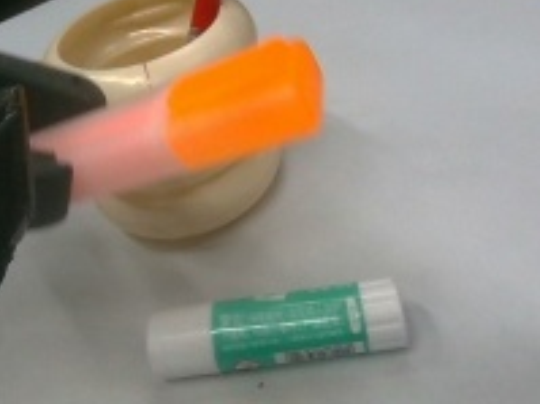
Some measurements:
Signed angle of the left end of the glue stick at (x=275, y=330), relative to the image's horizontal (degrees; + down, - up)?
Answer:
8
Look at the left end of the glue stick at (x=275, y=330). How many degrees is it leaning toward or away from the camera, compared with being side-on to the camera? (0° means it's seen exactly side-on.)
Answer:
7° away
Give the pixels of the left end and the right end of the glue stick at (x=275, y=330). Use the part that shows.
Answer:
(x=147, y=347) and (x=402, y=312)
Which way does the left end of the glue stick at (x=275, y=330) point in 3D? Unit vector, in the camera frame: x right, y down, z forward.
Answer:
(-0.98, 0.15, 0.09)
